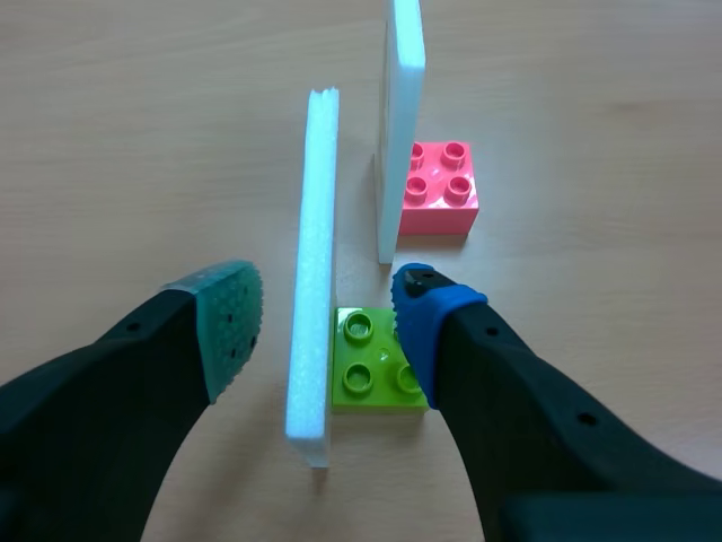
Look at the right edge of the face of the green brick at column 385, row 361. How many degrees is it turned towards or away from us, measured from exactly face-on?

Away by 5°

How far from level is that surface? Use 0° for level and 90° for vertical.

5°

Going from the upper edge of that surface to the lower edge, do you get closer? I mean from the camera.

Yes

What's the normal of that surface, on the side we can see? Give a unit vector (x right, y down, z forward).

[0.04, -0.34, -0.94]

